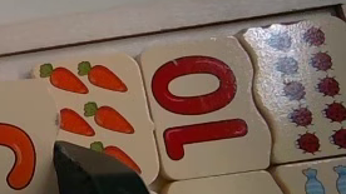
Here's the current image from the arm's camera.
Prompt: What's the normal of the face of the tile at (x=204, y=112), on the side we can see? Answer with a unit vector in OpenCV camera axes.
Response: x=0.31, y=-0.24, z=-0.92

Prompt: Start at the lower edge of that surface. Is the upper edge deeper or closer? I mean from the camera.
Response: deeper

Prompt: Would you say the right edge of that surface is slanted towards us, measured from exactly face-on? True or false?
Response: false

